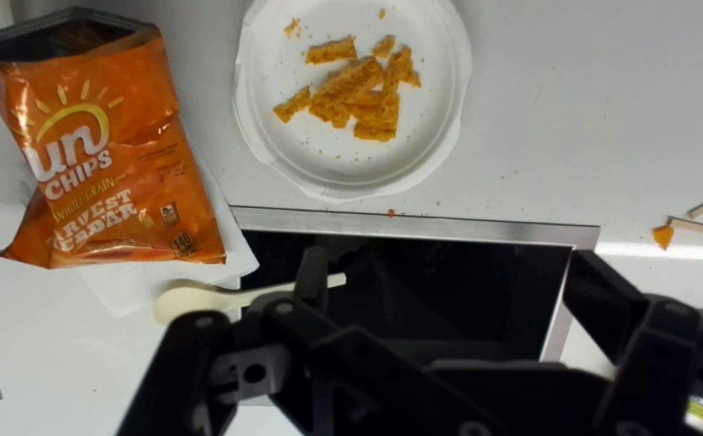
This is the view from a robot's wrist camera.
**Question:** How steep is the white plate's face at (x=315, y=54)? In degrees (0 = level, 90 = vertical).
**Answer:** 2°

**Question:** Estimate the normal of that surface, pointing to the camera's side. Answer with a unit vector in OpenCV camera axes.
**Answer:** x=0.02, y=0.38, z=-0.92

